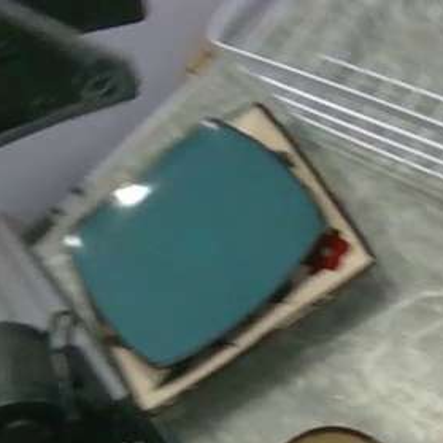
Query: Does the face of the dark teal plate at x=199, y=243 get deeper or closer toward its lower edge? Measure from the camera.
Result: Closer
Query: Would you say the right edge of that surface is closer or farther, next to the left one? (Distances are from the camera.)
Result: Closer
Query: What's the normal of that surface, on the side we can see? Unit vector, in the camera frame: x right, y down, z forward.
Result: [-0.43, -0.53, -0.74]
